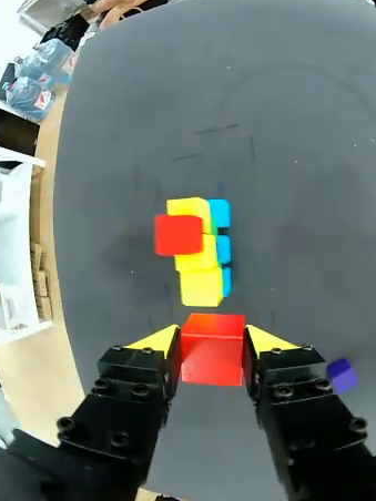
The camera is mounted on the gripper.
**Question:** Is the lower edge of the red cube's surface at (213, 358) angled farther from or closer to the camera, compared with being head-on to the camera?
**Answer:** farther from the camera

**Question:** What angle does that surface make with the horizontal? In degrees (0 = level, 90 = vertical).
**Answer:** 7 degrees

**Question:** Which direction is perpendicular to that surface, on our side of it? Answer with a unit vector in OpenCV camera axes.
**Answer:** [-0.22, 0.13, -0.97]

